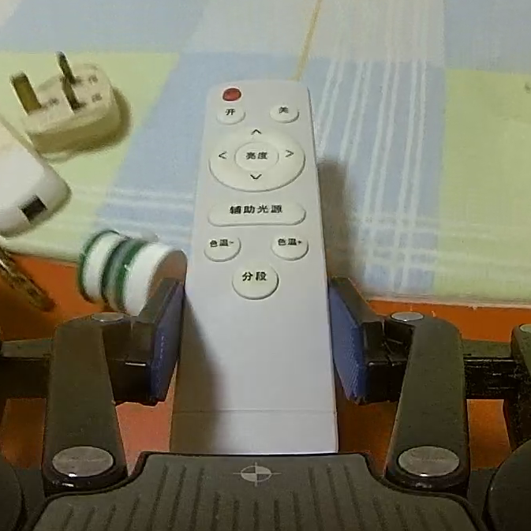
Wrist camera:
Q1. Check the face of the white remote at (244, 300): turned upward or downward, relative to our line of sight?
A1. up

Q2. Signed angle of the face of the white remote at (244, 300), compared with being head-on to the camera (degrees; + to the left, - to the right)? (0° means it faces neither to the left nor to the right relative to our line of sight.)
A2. 4

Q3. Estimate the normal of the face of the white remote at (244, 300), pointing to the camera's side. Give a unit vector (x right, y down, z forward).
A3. [-0.03, -0.57, -0.82]

